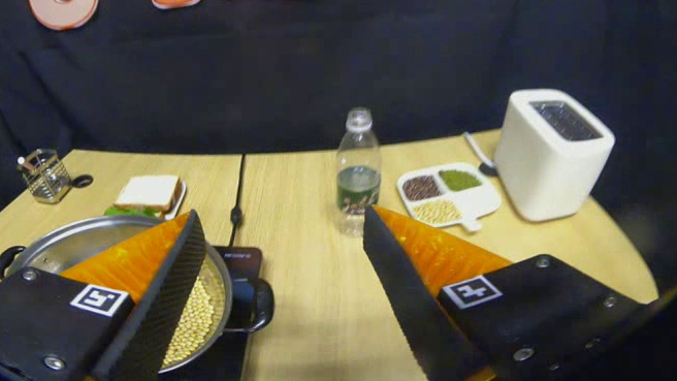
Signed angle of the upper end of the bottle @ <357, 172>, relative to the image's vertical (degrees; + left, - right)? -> -6
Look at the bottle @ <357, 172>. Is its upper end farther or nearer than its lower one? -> Nearer
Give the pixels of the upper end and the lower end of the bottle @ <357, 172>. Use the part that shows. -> <362, 107> and <349, 235>
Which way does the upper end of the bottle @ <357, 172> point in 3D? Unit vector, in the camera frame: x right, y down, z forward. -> [0.05, -0.84, -0.54]
